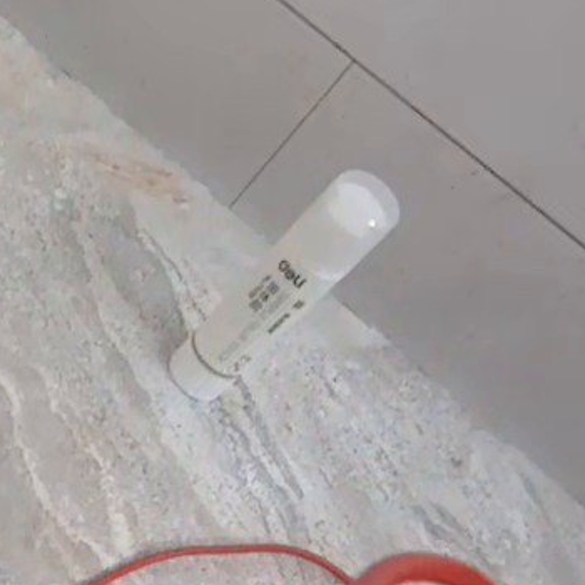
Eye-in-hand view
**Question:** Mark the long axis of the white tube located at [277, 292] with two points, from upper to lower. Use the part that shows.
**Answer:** [385, 184] and [181, 388]

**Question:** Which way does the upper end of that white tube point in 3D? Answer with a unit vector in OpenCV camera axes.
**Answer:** x=0.61, y=-0.62, z=-0.49

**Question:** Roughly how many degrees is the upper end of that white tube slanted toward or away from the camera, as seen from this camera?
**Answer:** 30° toward

